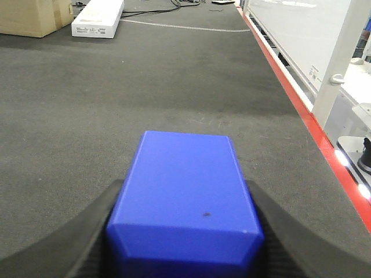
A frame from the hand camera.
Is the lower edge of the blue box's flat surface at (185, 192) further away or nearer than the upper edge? Nearer
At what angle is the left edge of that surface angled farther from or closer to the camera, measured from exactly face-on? 6° closer
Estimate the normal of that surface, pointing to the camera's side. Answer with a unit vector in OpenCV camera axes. [0.07, -0.87, -0.48]
